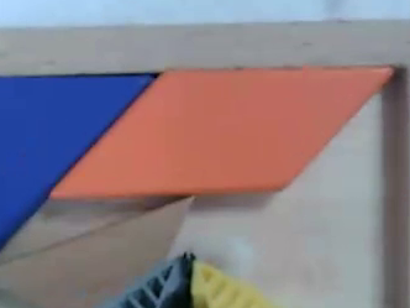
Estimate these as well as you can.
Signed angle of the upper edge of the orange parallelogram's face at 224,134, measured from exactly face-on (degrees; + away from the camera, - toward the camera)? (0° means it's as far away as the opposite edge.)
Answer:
5
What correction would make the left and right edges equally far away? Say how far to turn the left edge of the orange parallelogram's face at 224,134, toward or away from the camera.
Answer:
Turn it away from the camera by 3°
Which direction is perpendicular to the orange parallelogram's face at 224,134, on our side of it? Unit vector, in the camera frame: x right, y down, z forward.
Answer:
(0.02, -0.04, -1.00)
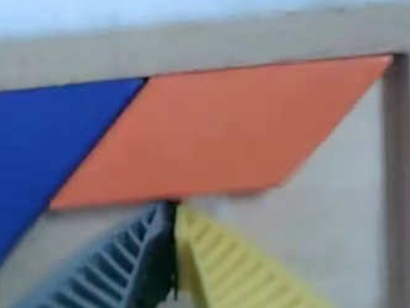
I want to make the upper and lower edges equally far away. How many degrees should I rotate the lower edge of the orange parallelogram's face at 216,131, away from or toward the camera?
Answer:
Turn it toward the camera by 9°
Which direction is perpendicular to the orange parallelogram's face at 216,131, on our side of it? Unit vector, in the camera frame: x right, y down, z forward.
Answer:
(0.00, 0.20, -0.98)
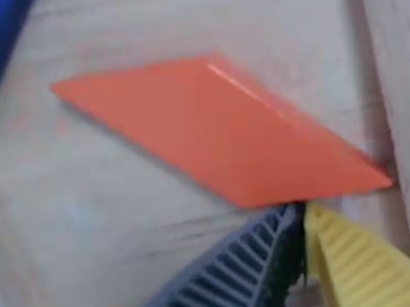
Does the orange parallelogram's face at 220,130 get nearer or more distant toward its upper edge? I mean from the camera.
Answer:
Nearer
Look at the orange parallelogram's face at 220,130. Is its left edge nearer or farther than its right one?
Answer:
Farther
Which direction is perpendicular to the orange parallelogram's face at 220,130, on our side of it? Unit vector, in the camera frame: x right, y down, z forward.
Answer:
(-0.28, 0.36, -0.89)
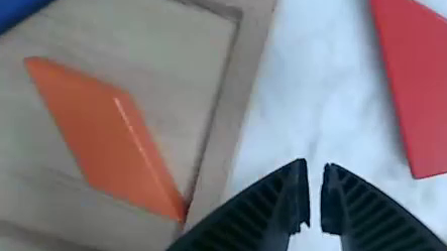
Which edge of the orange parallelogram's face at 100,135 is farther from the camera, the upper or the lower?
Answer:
Lower
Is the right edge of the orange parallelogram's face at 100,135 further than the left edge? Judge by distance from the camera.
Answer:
No
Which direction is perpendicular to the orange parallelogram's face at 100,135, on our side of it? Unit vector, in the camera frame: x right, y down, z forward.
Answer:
(-0.39, 0.27, -0.88)
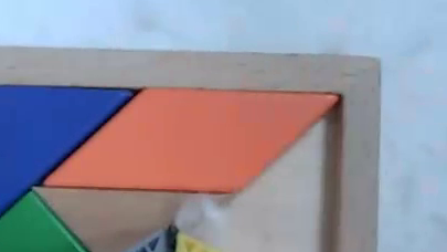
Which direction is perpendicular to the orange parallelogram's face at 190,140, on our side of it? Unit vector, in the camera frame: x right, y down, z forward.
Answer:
(0.04, -0.16, -0.99)
